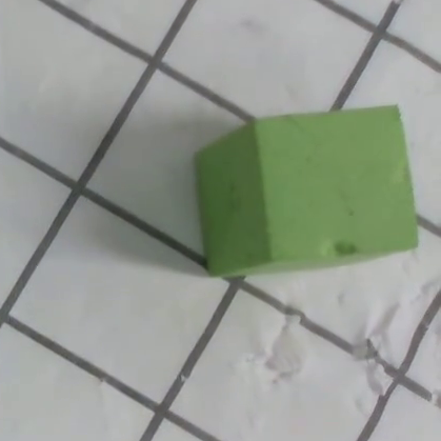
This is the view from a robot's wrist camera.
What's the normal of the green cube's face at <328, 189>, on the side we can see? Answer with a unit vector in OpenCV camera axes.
[0.38, -0.18, -0.91]
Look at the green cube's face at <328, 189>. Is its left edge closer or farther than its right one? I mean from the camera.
Closer
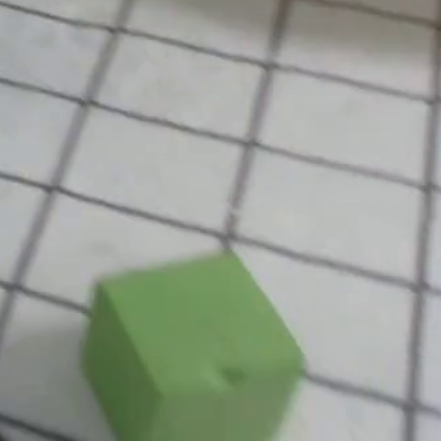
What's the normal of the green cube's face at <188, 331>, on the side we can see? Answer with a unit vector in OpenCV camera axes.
[0.16, -0.68, -0.72]
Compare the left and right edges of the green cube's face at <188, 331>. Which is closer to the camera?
The left edge
